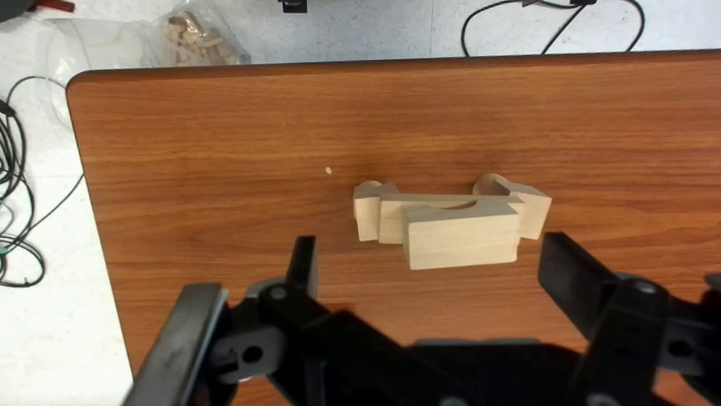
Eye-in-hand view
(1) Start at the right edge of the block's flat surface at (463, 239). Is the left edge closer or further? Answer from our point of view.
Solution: Closer.
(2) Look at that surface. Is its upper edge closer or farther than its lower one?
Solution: Closer.
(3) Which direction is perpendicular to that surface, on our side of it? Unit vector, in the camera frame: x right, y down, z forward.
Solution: [0.07, 0.39, -0.92]
